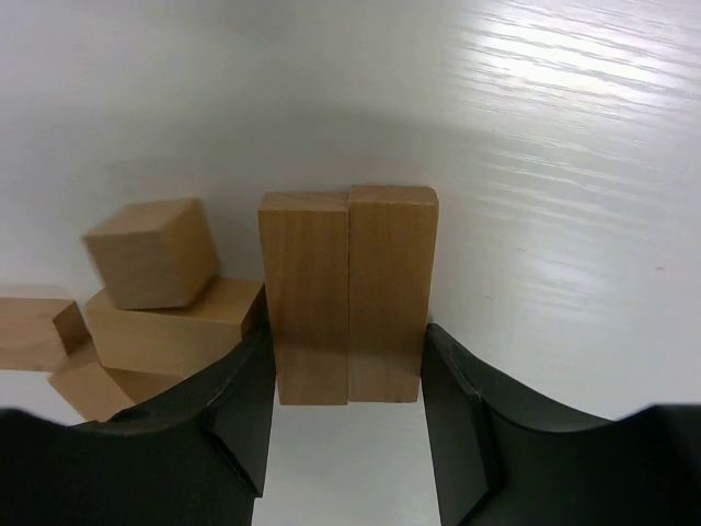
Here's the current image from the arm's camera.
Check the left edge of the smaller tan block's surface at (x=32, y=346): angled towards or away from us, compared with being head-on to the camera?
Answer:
away from us
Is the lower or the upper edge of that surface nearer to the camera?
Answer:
the upper edge
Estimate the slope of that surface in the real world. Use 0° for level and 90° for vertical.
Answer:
3°
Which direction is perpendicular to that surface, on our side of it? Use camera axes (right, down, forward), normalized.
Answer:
[-0.09, 0.43, -0.90]
